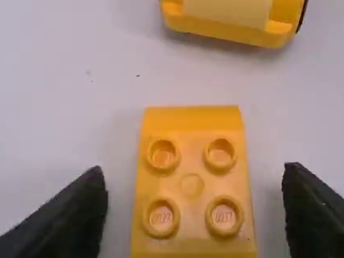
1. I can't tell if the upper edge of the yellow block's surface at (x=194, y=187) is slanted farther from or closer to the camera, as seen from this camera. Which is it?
Farther from the camera.
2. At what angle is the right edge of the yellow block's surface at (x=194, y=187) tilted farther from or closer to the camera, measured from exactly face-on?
1 degree closer to the camera.
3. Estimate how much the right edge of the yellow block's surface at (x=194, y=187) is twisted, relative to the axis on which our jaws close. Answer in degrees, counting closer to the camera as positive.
1
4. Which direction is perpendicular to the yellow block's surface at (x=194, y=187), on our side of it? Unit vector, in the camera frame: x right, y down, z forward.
x=-0.09, y=-0.37, z=-0.92
